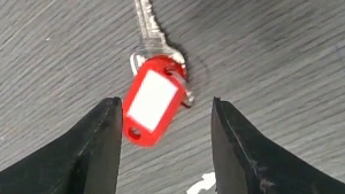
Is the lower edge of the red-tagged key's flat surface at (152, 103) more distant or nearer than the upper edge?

more distant

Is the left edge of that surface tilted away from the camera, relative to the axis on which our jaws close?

yes

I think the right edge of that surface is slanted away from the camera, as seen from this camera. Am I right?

no

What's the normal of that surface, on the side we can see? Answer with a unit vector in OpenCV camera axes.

(-0.39, 0.49, -0.78)

